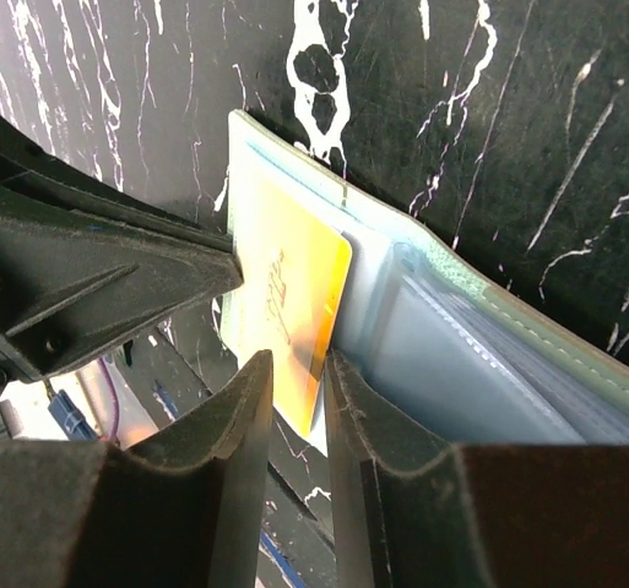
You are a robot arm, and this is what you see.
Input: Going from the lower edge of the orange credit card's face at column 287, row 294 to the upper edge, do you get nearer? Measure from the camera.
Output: yes
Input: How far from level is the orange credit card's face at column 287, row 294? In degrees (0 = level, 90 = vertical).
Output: 3 degrees
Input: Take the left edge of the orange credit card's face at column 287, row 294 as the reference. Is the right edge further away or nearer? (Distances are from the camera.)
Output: nearer
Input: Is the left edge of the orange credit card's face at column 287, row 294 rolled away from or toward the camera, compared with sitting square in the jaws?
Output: away
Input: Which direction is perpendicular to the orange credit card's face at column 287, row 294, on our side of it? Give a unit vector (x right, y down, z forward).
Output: x=-0.76, y=0.29, z=-0.58
